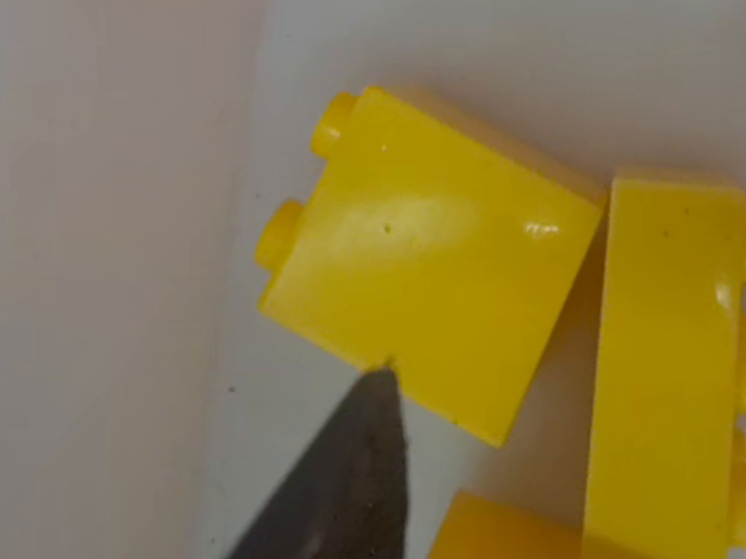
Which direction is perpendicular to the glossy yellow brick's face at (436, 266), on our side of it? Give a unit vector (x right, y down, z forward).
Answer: x=-0.23, y=0.18, z=-0.96
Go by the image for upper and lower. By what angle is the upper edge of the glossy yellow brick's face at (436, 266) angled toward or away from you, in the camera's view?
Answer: toward by 10°
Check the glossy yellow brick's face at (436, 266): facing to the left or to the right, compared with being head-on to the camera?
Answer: left
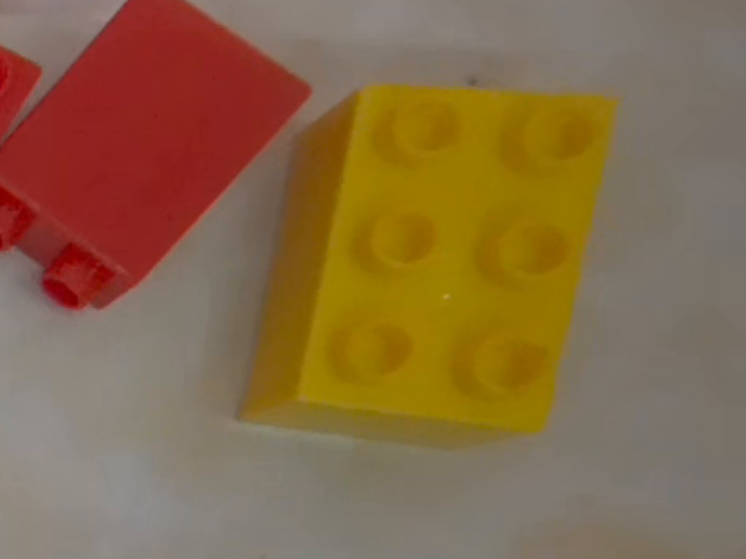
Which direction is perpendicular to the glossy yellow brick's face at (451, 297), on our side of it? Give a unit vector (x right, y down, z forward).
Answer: x=0.45, y=-0.23, z=-0.86
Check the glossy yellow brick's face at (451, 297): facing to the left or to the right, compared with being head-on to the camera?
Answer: right
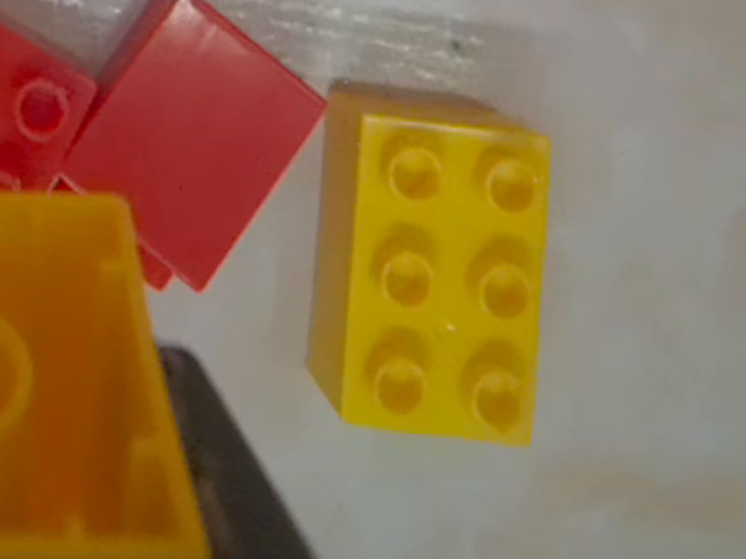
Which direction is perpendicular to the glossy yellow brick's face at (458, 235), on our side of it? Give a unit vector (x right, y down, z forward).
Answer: x=0.32, y=0.30, z=-0.90
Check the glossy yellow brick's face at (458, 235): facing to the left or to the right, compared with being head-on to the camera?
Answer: right
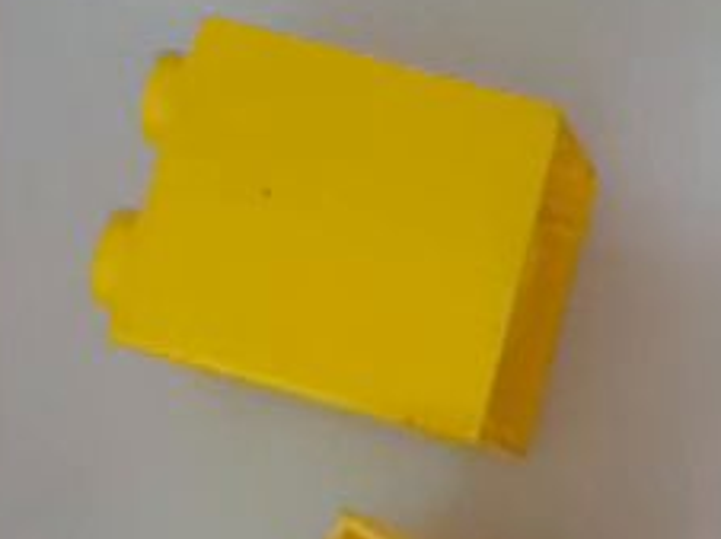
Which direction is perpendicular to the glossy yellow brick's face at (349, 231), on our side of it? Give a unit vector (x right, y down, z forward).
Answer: x=-0.20, y=-0.15, z=-0.97
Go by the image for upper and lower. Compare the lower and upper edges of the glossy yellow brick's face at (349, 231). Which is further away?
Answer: upper
